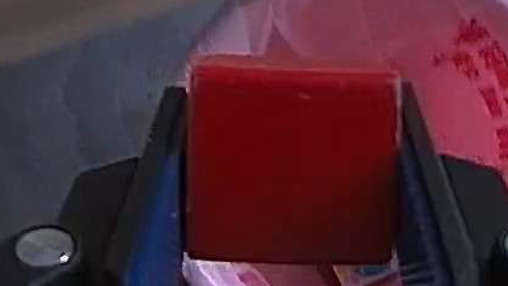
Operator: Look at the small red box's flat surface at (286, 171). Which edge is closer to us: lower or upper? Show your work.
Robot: Normal (right, down, forward): x=-0.02, y=0.12, z=-0.99
Result: the upper edge
